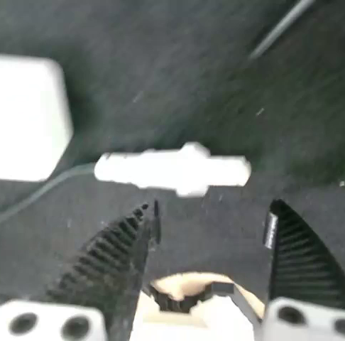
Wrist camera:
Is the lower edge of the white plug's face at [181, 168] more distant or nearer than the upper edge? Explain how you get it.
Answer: Normal (right, down, forward): x=-0.11, y=0.66, z=-0.74
Result: more distant
